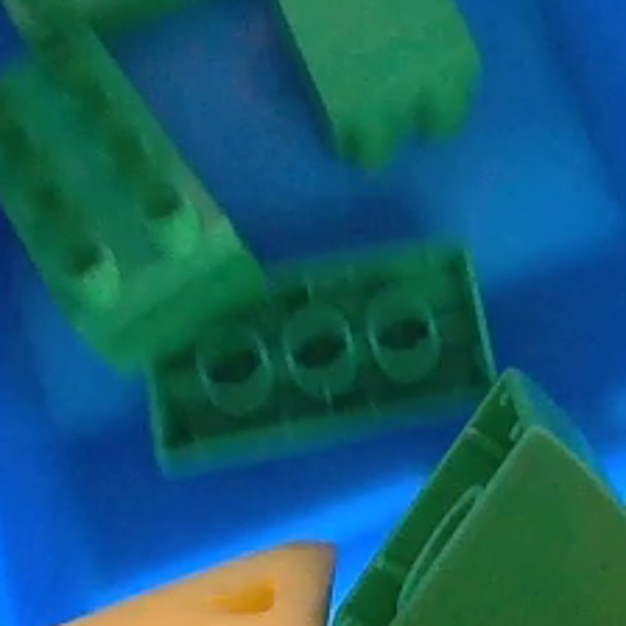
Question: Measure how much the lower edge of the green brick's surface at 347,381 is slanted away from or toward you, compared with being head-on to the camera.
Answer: Toward by 3 degrees

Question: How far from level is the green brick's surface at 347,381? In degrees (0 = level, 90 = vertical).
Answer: 3 degrees

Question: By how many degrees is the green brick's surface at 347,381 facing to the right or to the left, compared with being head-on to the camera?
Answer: Left by 3 degrees

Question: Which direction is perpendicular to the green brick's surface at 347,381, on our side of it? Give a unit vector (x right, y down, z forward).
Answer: x=-0.08, y=-0.11, z=-0.99

